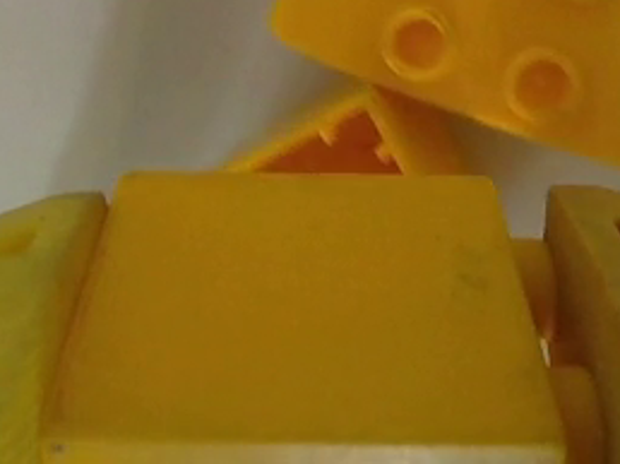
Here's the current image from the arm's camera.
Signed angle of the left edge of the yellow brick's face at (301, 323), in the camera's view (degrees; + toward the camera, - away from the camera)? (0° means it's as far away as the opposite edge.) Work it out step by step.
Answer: Normal (right, down, forward): x=-0.03, y=-0.68, z=-0.73
Result: -2
